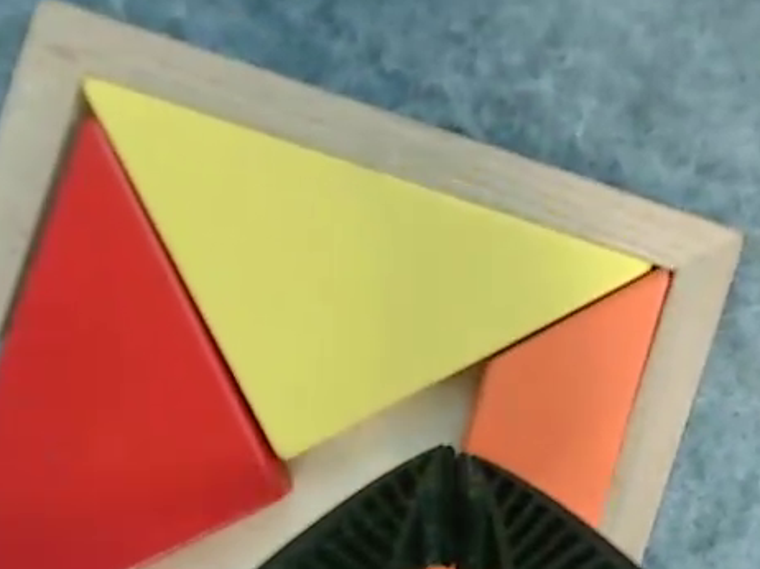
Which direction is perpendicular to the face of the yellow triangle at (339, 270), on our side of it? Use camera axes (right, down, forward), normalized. x=-0.15, y=0.05, z=-0.99
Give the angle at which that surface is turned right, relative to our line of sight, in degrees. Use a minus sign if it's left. -12
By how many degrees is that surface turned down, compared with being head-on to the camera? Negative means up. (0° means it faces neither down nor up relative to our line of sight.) 2
